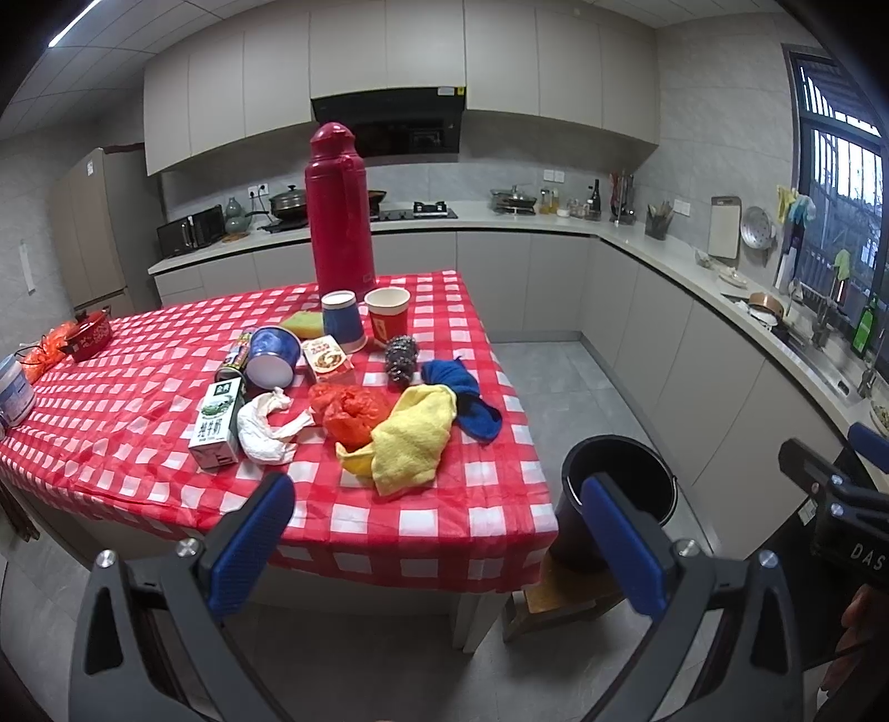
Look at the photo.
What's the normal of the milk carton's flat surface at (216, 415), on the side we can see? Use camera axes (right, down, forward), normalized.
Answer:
(-0.02, -0.85, -0.52)
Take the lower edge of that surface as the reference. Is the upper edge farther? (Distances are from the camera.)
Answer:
Yes
